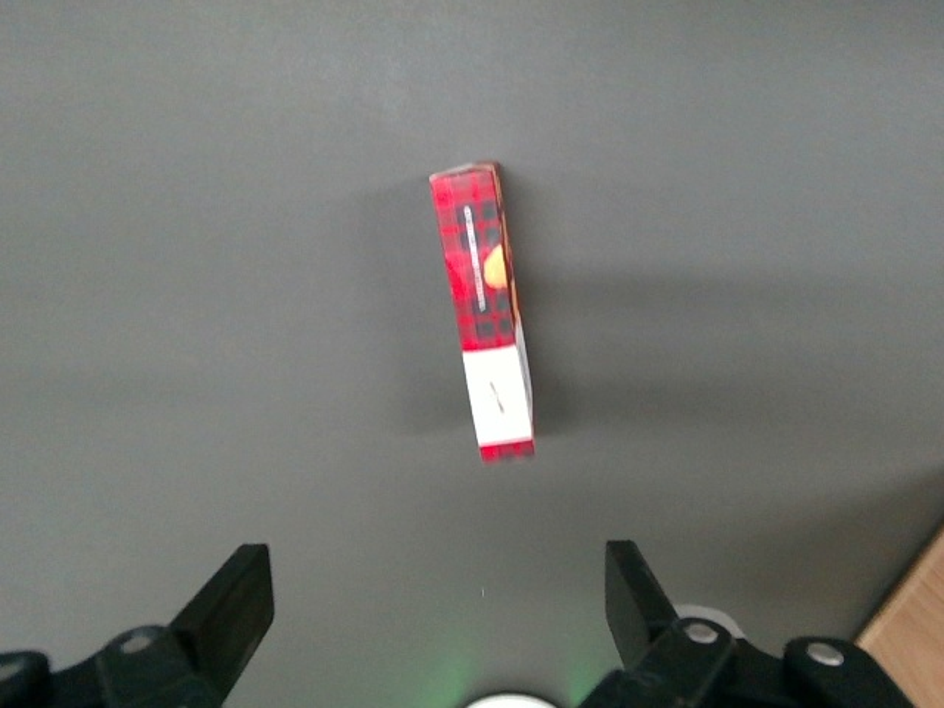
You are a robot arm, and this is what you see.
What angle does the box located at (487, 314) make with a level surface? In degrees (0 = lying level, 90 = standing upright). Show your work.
Ends: upper (459, 166); lower (513, 458)
Axis, lower to upper (right, down, forward): (-0.18, -0.93, -0.31)
Up: (-0.07, 0.35, -0.94)
Result: 1 degree

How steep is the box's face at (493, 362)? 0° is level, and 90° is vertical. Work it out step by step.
Normal (right, down, forward): (-0.02, 0.34, -0.94)
Up: (-0.07, 0.35, -0.94)
Result: 3 degrees

